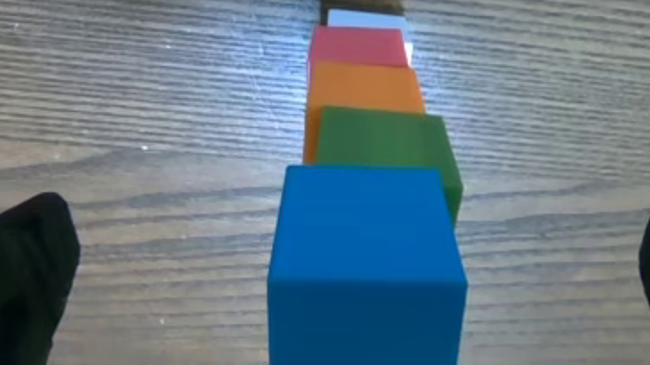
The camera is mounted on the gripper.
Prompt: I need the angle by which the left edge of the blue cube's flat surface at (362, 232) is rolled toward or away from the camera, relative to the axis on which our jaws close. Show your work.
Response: Normal (right, down, forward): [-0.01, -0.77, -0.63]
Line between the fingertips: [0.99, 0.02, -0.13]
Result: 3 degrees toward

